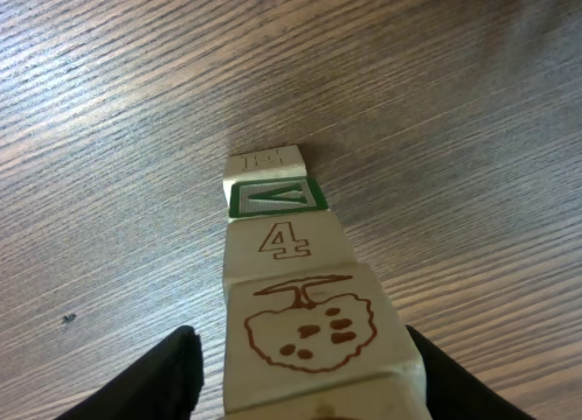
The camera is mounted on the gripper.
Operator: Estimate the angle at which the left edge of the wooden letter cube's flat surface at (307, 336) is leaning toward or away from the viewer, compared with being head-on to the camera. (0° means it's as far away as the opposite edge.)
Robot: Away by 5 degrees
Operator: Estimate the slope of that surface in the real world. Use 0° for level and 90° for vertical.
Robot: 86 degrees
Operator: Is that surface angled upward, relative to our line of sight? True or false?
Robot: True
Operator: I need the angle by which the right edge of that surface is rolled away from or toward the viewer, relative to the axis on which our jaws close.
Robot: Toward by 5 degrees
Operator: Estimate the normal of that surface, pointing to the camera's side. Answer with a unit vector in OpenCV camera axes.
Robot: x=-0.09, y=-0.87, z=-0.49
